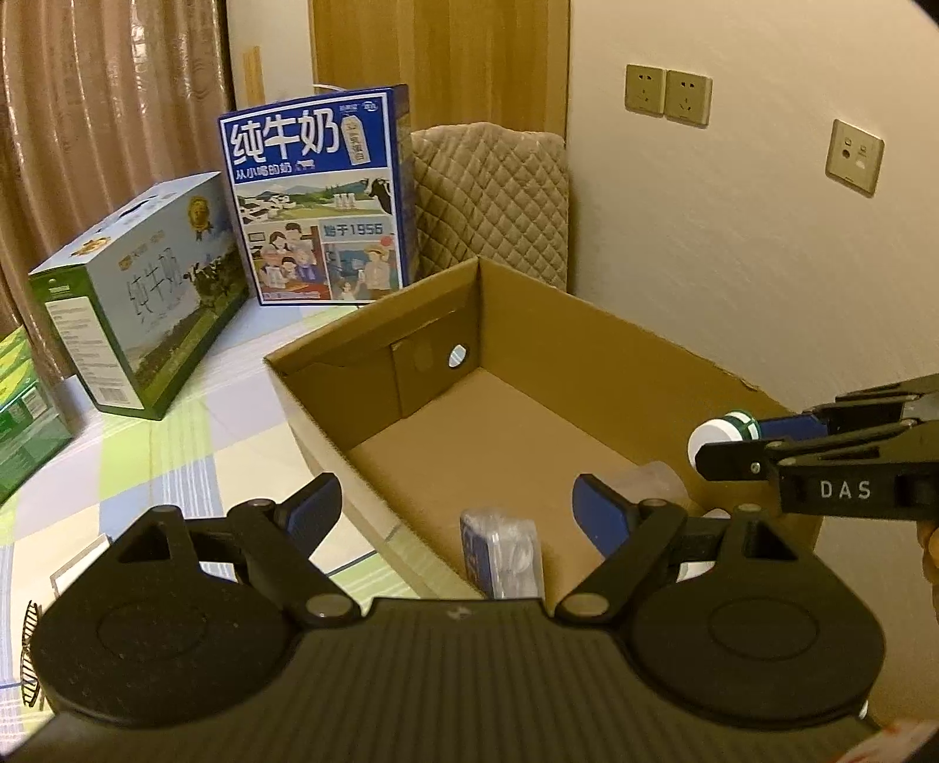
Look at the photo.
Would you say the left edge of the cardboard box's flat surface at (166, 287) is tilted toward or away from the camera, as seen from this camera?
Toward.
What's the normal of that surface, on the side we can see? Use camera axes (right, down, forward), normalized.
x=1.00, y=0.03, z=-0.04
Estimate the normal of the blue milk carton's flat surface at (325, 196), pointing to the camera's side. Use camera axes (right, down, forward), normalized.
x=-0.06, y=0.66, z=-0.75
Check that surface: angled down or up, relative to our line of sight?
Down.
